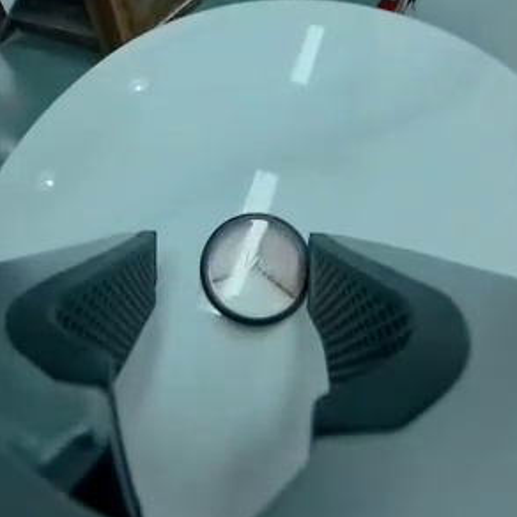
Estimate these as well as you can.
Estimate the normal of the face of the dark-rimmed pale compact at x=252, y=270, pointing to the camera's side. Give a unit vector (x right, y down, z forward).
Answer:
[0.11, -0.15, -0.98]
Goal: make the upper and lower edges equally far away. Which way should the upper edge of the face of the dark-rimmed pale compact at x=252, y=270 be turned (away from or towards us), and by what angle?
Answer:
turn it towards us by 6 degrees
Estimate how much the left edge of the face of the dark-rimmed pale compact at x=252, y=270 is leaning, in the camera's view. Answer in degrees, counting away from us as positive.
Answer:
-5
